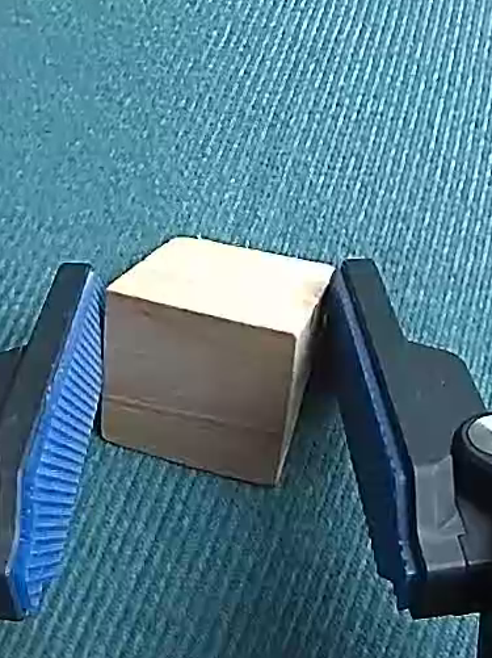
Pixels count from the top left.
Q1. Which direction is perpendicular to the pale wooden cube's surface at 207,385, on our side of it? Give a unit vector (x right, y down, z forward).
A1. [-0.26, 0.45, -0.86]

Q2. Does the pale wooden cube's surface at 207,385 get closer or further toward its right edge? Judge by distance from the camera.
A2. Closer

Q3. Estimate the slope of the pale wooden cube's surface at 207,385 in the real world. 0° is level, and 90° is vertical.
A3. 49°

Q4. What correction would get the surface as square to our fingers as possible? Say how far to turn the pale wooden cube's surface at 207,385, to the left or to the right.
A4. Turn it 17° right

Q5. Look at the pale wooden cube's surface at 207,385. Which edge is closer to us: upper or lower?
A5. Upper

